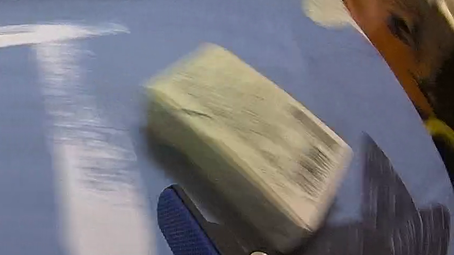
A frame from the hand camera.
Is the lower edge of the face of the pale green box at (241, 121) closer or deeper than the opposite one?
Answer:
closer
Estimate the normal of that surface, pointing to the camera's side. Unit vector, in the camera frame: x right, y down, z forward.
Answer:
x=0.32, y=-0.63, z=-0.71
